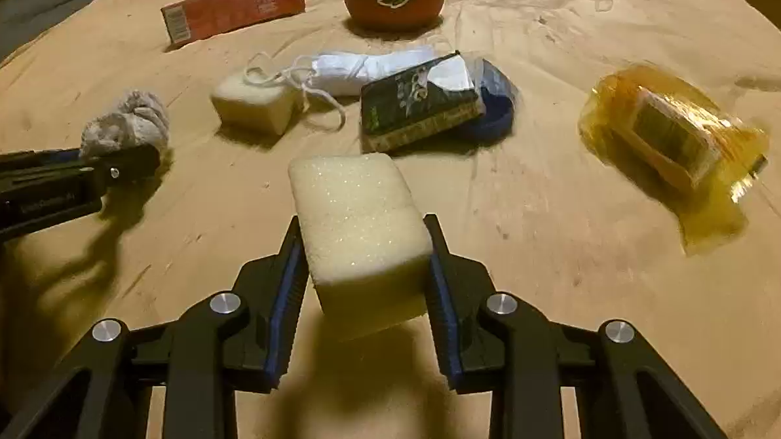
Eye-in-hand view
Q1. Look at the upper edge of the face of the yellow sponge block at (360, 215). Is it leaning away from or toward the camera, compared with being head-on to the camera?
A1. Away.

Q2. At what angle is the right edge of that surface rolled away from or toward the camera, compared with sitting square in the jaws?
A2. 2° toward.

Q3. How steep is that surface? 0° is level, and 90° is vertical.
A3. 4°.

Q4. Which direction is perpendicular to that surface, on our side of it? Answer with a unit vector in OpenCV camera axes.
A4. x=0.03, y=-0.59, z=-0.80

